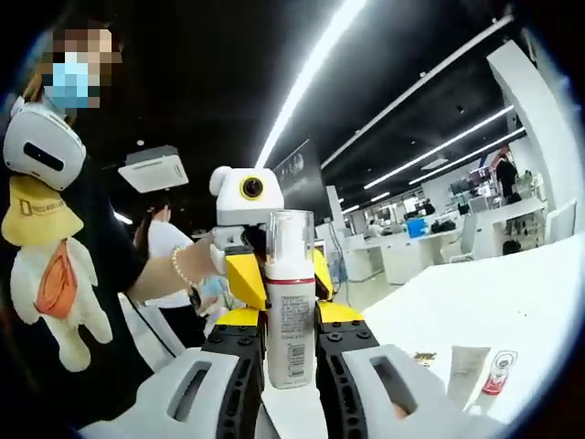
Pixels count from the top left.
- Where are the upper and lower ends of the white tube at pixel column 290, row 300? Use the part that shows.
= column 289, row 210 and column 291, row 388
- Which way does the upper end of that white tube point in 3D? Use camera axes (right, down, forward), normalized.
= [-0.01, -0.99, 0.14]
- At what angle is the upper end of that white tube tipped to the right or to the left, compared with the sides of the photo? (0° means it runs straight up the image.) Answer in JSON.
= {"direction": "left", "degrees": 1}
